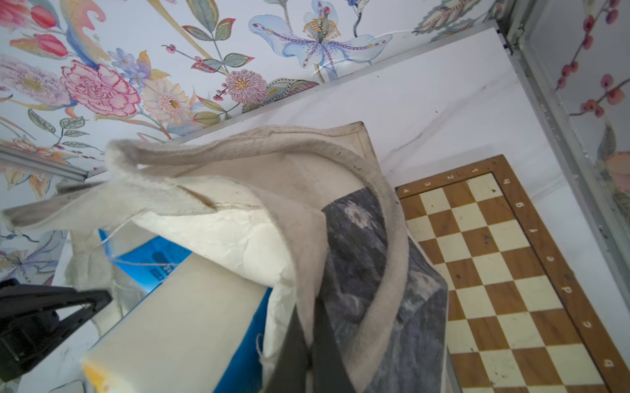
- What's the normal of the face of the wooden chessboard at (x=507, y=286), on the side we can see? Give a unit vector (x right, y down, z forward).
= (-0.37, -0.28, -0.89)
